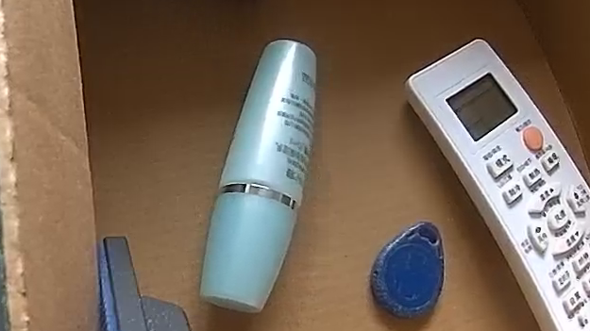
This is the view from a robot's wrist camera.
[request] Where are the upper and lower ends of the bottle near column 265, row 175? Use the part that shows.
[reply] column 292, row 40 and column 230, row 308
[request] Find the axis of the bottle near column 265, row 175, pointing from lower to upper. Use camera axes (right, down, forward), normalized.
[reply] [0.19, -0.92, 0.33]
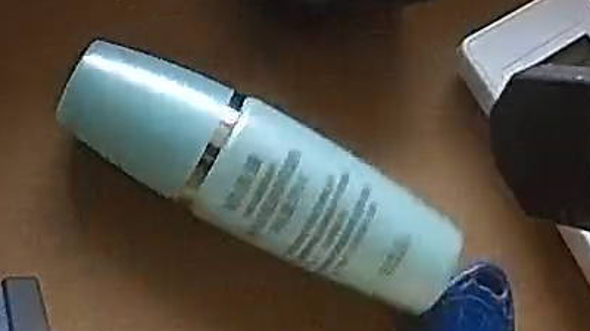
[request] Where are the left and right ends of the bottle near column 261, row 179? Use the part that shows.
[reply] column 70, row 75 and column 450, row 285
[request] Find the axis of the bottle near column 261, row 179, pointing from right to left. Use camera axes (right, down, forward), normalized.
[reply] [-0.88, -0.47, -0.08]
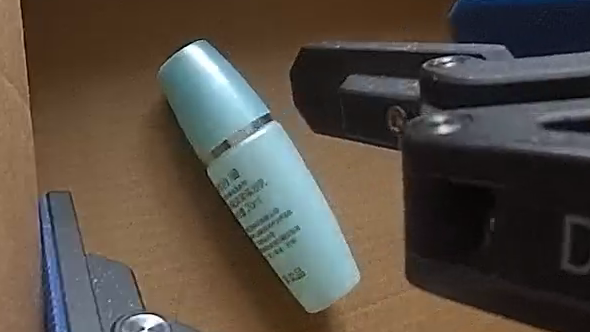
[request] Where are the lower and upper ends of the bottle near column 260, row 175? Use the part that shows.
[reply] column 336, row 300 and column 177, row 52
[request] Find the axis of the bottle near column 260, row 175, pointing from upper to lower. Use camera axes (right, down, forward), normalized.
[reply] [0.56, 0.83, 0.06]
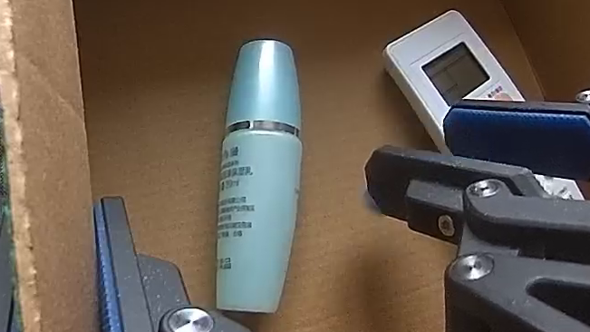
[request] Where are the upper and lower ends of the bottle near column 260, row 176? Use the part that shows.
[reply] column 263, row 40 and column 249, row 311
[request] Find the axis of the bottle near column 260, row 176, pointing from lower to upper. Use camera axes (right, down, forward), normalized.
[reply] [0.02, -0.98, 0.21]
